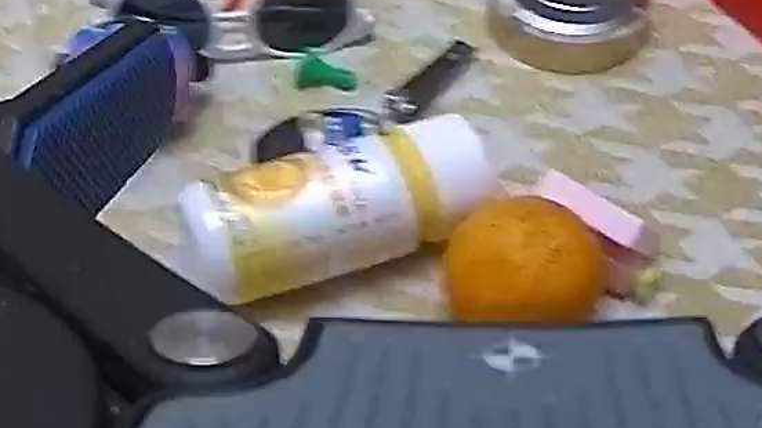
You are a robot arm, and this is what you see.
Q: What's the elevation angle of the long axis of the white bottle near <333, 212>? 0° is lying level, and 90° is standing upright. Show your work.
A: Ends: right <489, 158>; left <176, 260>
Axis, left to right (right, down, forward): (0.91, -0.33, 0.26)
Up: (0.02, -0.62, -0.78)
Result: 1 degree.
